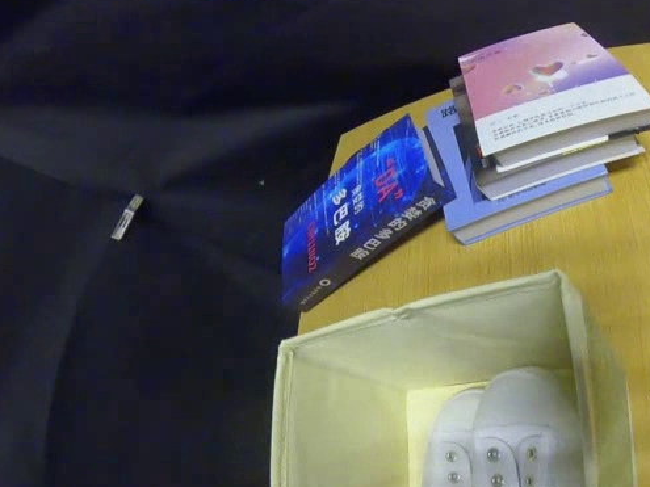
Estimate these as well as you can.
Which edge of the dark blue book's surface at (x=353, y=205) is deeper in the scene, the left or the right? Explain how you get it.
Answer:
Normal (right, down, forward): (-0.81, -0.36, -0.47)
Result: left
